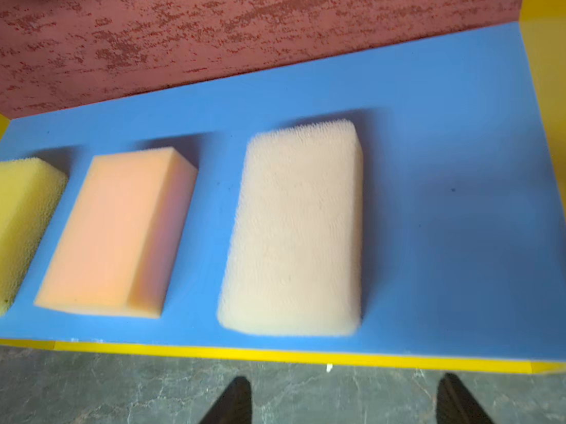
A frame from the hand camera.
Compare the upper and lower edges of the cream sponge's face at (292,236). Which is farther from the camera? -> upper
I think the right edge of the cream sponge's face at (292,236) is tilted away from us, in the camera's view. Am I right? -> no
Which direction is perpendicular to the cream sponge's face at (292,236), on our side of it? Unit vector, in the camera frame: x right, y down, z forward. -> [-0.40, -0.37, -0.84]
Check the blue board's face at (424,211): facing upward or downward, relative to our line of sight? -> up
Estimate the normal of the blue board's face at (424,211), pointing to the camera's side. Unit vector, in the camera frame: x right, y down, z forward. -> [-0.40, -0.40, -0.82]
